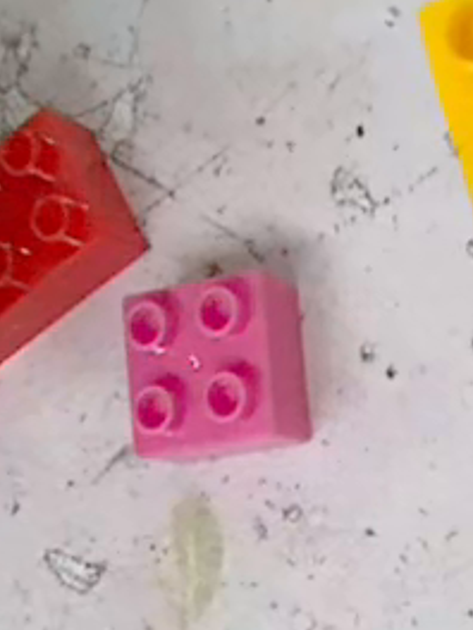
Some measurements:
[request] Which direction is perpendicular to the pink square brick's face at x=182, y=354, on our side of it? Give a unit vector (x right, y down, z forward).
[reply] (-0.41, -0.18, -0.90)
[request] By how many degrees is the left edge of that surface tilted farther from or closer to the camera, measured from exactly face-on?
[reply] Farther from the camera by 26°.
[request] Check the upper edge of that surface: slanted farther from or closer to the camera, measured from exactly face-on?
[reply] Farther from the camera.
